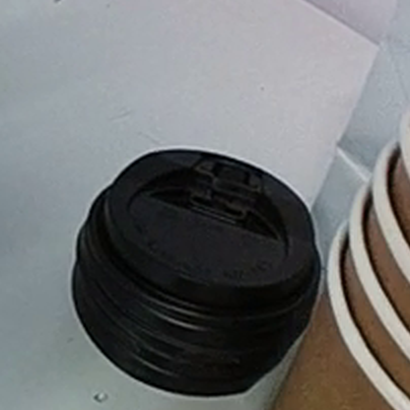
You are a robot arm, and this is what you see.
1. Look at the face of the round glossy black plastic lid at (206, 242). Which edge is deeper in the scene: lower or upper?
upper
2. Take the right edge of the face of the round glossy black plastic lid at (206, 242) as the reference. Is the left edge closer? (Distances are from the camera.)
yes
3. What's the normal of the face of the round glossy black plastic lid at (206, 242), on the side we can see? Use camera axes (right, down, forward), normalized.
x=0.20, y=-0.83, z=-0.52
